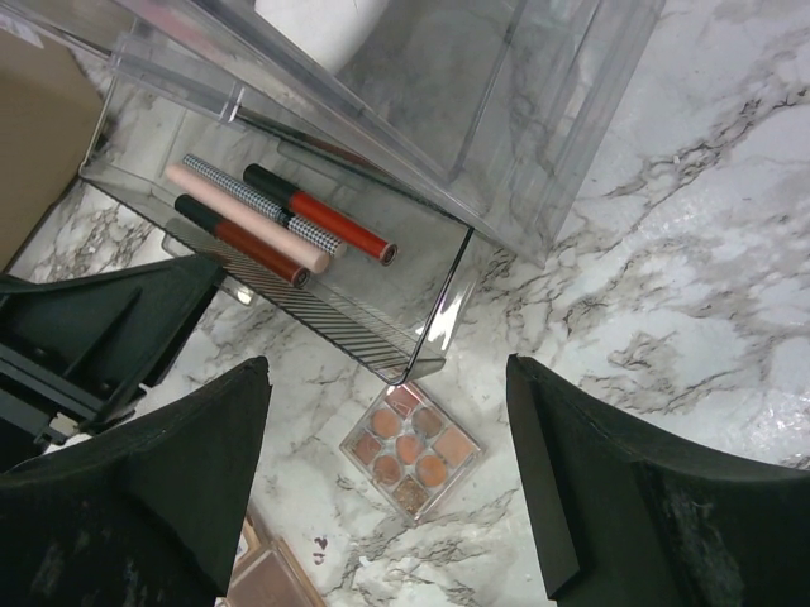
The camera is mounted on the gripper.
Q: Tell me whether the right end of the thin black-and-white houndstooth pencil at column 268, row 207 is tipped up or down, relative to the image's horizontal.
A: Down.
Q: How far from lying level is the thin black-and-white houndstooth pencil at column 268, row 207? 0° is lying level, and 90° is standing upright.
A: 1 degree.
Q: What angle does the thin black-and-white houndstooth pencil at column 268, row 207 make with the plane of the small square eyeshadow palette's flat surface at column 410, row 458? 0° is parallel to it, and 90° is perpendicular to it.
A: 6 degrees.
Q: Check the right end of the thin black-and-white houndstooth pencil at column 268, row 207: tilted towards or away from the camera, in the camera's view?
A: Towards.
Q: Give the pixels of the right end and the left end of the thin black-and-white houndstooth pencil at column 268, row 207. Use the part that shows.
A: column 345, row 253 and column 184, row 157
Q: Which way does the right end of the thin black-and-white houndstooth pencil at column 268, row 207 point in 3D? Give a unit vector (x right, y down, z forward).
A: [0.78, 0.48, -0.39]
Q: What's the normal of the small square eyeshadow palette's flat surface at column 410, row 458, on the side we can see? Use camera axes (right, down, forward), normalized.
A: [-0.36, 0.03, -0.93]
